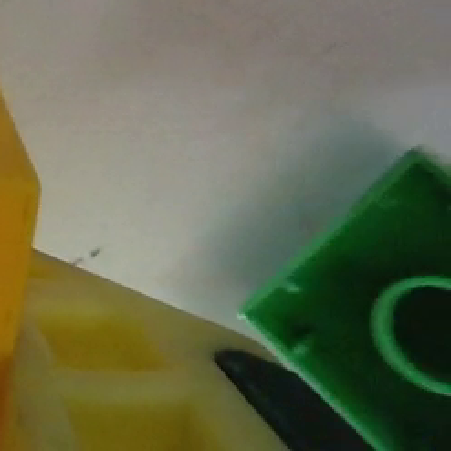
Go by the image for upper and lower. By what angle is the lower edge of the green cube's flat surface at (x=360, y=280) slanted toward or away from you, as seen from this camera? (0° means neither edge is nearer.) Away by 7 deg
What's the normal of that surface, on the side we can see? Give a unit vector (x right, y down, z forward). [-0.04, 0.06, -1.00]
